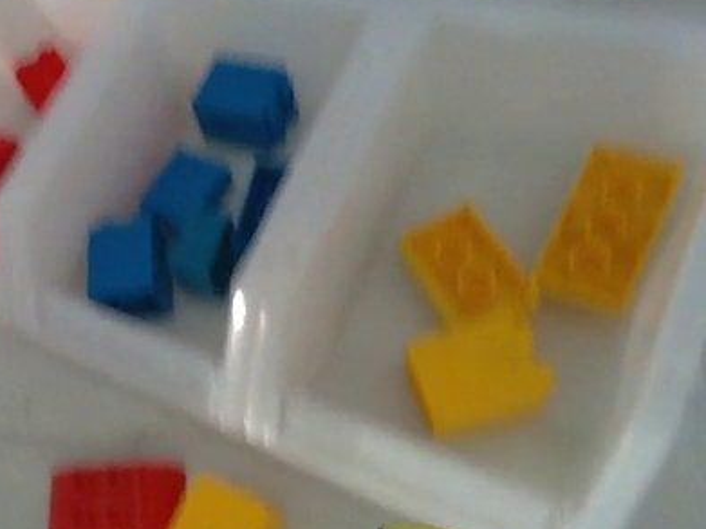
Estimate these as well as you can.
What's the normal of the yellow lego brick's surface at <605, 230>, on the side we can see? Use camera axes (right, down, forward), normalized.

x=-0.15, y=-0.42, z=-0.90

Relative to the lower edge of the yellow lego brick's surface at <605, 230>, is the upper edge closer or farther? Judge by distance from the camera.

Farther

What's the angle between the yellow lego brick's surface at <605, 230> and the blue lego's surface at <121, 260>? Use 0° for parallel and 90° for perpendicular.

3 degrees

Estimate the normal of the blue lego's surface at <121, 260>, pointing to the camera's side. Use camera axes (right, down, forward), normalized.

x=-0.10, y=-0.45, z=-0.89

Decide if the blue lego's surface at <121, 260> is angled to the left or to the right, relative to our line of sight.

Left

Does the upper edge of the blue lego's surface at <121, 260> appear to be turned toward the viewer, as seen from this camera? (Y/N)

N

